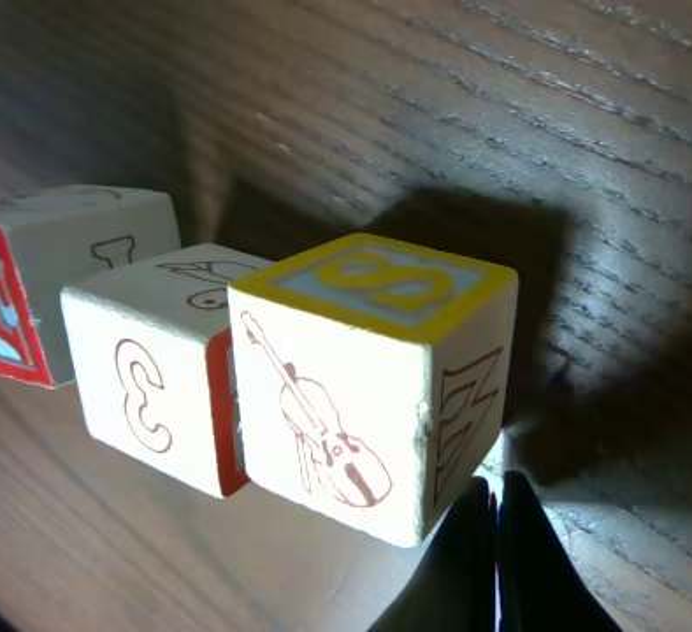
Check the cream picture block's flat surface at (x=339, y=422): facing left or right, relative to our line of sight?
left
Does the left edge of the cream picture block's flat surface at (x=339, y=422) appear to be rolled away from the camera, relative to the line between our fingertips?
yes
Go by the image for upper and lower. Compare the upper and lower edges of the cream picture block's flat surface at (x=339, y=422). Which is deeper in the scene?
lower
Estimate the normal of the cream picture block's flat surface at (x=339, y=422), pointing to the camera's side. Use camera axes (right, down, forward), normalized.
x=-0.58, y=0.35, z=-0.74
